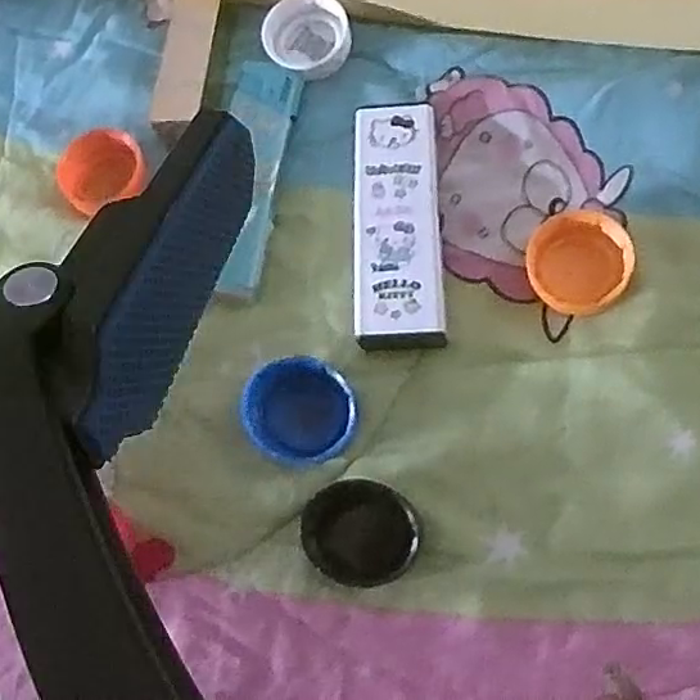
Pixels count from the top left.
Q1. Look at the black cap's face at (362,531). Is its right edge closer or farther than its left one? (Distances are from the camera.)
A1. closer

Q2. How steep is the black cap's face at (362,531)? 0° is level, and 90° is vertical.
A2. 7 degrees

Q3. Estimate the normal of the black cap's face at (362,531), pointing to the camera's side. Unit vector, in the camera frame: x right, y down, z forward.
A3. x=-0.20, y=-0.16, z=-0.97

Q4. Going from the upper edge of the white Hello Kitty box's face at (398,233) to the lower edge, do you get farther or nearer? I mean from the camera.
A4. nearer

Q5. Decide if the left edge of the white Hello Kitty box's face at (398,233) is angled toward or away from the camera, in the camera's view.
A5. away from the camera

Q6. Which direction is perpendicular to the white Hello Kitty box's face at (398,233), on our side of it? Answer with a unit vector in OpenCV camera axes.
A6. x=-0.20, y=-0.26, z=-0.94

